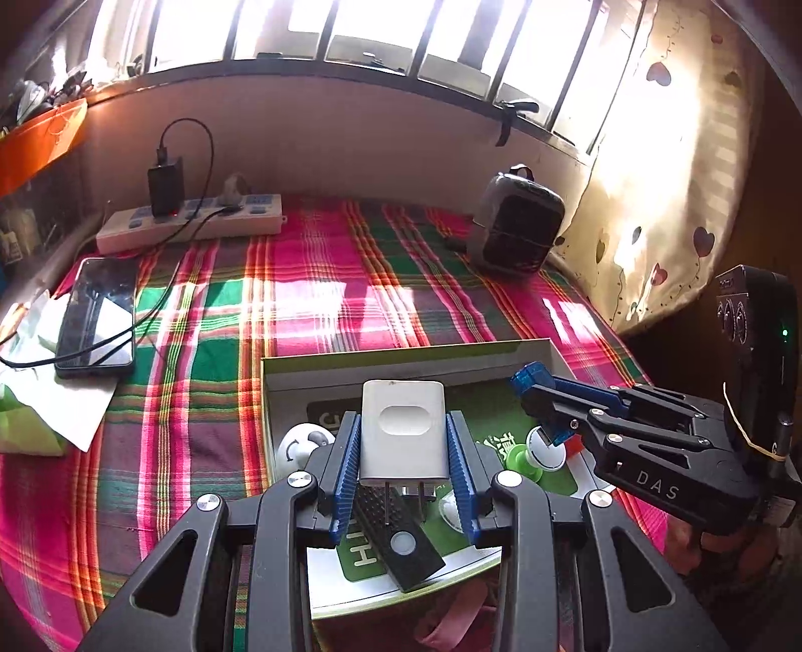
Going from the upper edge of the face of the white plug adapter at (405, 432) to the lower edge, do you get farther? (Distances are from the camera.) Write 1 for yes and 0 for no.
0
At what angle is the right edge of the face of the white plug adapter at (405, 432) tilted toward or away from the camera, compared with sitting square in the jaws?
away by 4°
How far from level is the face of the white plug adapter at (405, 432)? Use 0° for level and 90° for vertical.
16°
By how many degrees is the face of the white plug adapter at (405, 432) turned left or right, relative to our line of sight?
right by 6°
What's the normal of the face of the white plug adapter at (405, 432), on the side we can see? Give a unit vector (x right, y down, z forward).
x=0.09, y=-0.57, z=-0.82
